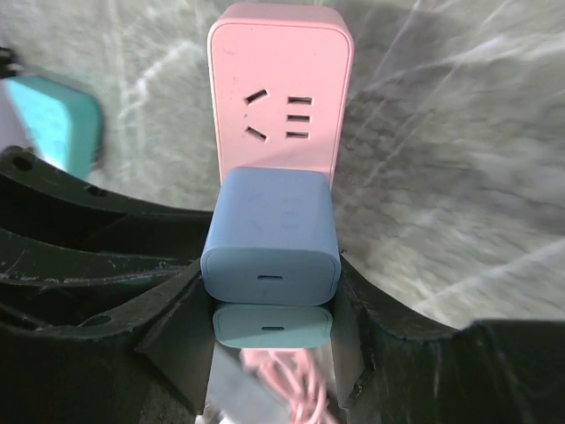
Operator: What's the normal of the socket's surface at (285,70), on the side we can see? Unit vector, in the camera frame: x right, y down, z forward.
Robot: x=-0.04, y=0.68, z=-0.73
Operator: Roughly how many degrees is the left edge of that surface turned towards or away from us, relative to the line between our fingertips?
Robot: 1 degree away.
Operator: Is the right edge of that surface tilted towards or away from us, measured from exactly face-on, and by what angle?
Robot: 2 degrees towards.
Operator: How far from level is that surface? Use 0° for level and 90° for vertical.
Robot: 36 degrees.
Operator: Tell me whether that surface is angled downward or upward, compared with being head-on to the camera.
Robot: Down.
